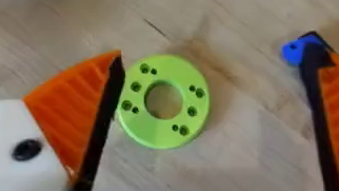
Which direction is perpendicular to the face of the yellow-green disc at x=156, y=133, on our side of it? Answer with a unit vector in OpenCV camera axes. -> [0.06, -0.25, -0.97]
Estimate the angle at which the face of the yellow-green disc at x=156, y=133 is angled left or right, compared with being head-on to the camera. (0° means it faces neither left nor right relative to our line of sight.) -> 2 degrees right
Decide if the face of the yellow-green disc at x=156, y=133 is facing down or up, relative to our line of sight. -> Up
